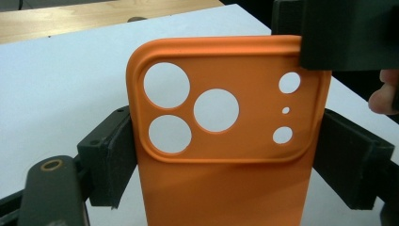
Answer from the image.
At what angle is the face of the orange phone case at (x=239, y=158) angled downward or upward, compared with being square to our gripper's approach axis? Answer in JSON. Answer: {"direction": "down", "degrees": 5}
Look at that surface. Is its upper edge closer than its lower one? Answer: Yep
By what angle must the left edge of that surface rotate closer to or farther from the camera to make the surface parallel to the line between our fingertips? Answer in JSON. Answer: {"turn": "closer", "degrees": 1}
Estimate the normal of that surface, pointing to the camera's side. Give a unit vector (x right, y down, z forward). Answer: x=-0.02, y=0.38, z=-0.93
